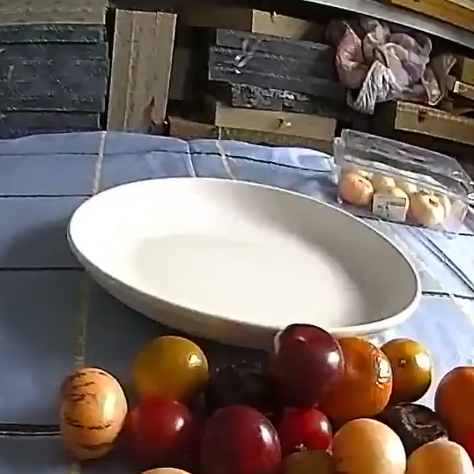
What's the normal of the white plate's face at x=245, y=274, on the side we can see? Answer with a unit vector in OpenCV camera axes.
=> (0.16, -0.91, -0.39)
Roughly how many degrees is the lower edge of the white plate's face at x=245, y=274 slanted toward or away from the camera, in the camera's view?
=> 63 degrees toward
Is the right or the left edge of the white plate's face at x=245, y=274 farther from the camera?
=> Right
